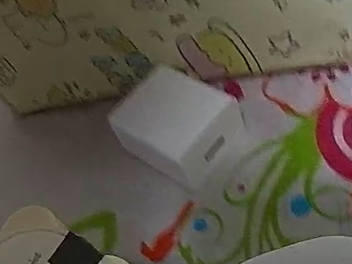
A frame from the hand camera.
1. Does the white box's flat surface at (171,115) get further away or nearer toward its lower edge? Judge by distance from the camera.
Nearer
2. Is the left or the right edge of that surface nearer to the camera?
The right edge
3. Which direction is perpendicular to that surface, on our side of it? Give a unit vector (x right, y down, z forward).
(-0.29, -0.58, -0.76)
